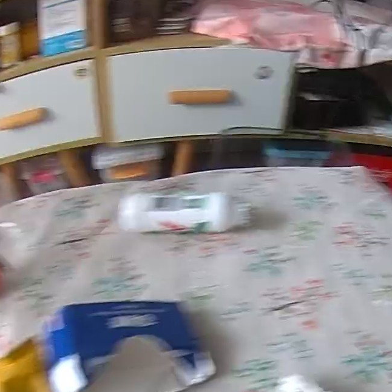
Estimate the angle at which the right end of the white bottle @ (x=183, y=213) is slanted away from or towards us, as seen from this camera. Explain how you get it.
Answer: Ends: right (x=250, y=216); left (x=117, y=212)
Axis, left to right (right, down, forward): [1.00, 0.07, -0.05]
Result: 5 degrees towards us
